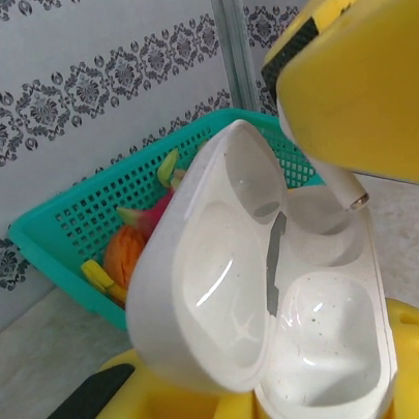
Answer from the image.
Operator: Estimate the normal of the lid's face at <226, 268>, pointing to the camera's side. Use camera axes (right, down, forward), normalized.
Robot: x=0.74, y=-0.42, z=-0.52
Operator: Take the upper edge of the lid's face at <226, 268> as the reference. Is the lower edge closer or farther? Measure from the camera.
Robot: Closer
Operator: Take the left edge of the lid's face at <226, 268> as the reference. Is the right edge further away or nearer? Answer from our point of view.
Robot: Further away
